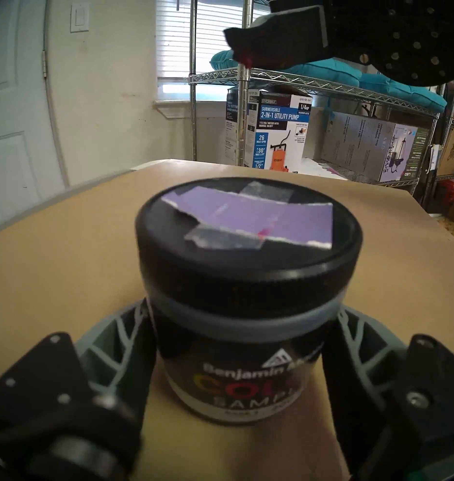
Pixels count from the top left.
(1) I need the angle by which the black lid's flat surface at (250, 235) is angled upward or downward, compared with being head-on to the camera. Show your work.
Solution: Normal (right, down, forward): (0.02, -0.83, -0.56)
Result: up by 57°
